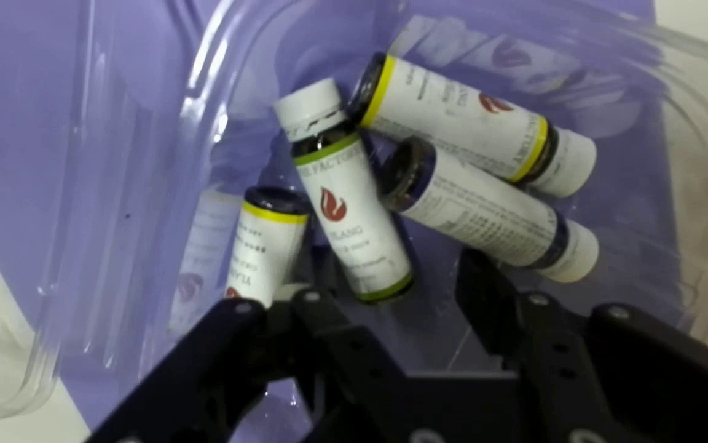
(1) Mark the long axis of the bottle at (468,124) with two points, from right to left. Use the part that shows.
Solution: (589,175) and (359,77)
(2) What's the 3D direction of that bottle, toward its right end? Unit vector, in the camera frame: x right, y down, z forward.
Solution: (0.92, 0.36, 0.18)
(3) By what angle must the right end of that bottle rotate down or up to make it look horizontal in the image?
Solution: Turn it up by 23°
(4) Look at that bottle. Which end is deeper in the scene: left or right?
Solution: The right end
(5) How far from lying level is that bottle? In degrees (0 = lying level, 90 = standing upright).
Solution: 1°
